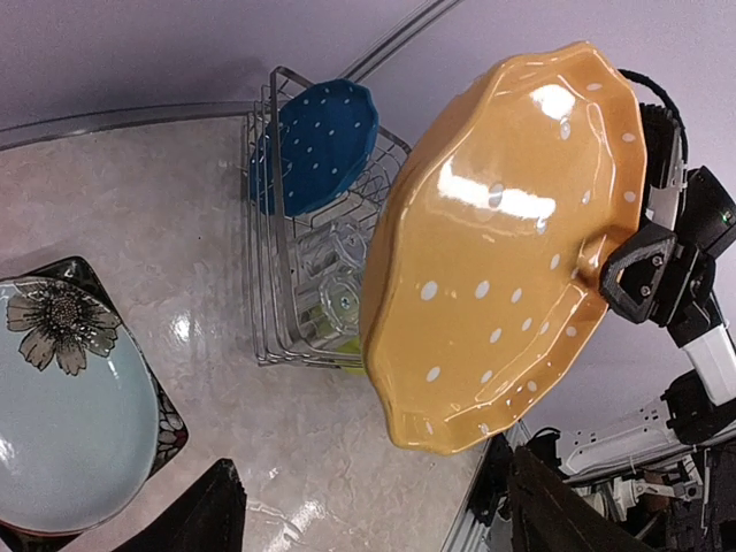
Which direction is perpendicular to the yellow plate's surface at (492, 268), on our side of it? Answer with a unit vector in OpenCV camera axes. (0.54, 0.41, -0.73)
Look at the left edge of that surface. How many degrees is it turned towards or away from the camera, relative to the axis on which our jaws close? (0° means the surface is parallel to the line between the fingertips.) Towards by 33 degrees.
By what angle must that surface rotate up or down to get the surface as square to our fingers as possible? Turn it up by 4 degrees.
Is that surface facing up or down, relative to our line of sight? Down.
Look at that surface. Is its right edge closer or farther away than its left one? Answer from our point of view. Farther away.
